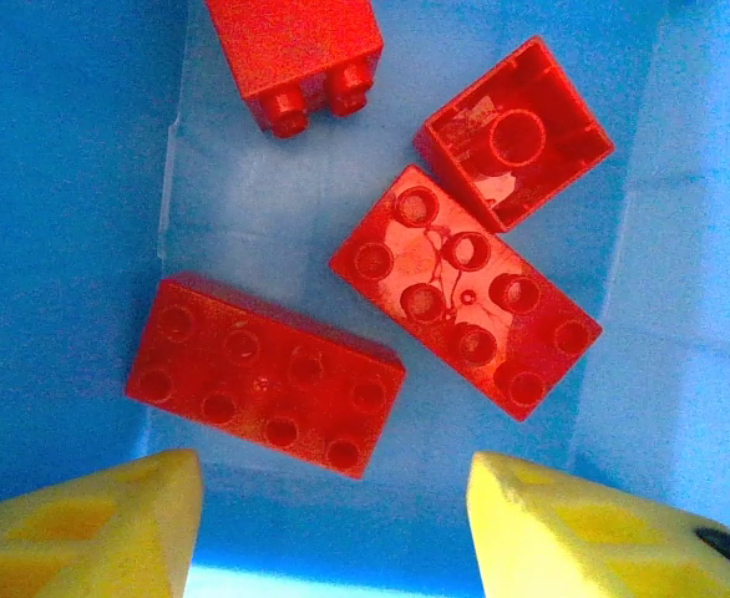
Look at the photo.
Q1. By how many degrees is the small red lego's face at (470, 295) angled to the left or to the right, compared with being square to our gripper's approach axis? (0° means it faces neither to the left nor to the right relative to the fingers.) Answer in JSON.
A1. {"direction": "none", "degrees": 0}

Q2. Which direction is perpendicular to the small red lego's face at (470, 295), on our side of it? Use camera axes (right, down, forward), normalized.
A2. [0.06, 0.13, -0.99]

